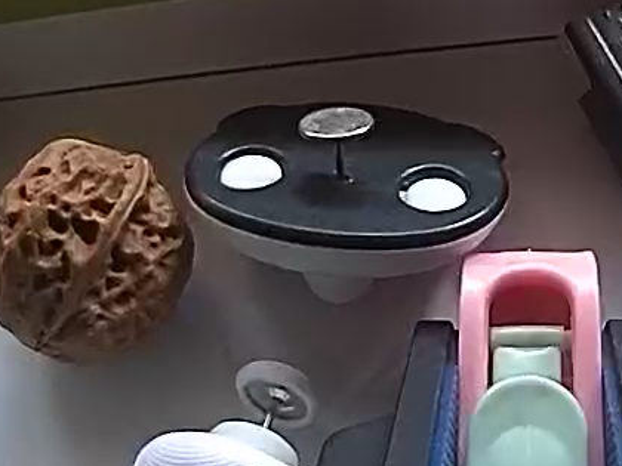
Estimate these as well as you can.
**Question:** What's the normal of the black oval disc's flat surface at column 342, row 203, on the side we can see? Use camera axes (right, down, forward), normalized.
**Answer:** [0.00, -0.77, -0.64]

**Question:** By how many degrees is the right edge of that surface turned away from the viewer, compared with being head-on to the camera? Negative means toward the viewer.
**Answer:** 2

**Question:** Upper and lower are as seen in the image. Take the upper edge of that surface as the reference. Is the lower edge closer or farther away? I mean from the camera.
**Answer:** Closer.

